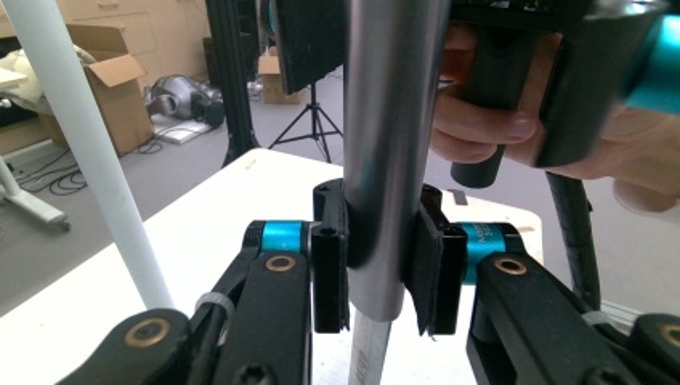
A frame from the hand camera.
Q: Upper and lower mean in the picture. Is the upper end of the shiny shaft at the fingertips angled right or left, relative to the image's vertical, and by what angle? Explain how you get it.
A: Ends: upper (401, 0); lower (368, 320)
Result: Right by 6°
